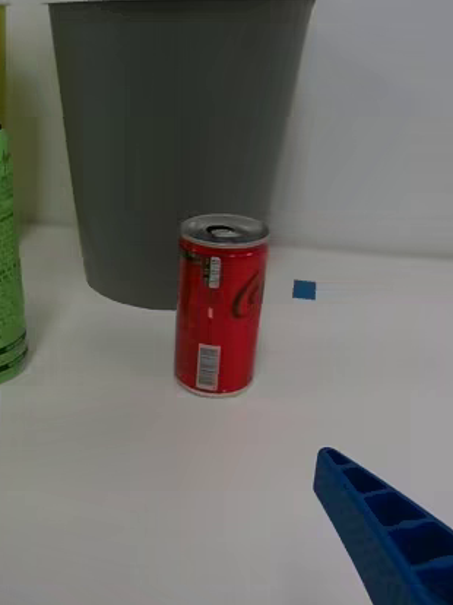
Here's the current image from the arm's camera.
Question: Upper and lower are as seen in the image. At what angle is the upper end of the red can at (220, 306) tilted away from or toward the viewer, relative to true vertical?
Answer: away from the viewer by 2°

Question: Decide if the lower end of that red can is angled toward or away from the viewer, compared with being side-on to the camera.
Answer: away from the viewer

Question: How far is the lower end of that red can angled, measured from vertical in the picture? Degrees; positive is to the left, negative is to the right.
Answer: 6

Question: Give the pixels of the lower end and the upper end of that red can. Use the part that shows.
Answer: (211, 395) and (230, 215)

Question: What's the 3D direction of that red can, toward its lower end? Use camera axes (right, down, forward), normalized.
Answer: [-0.10, 0.90, 0.43]

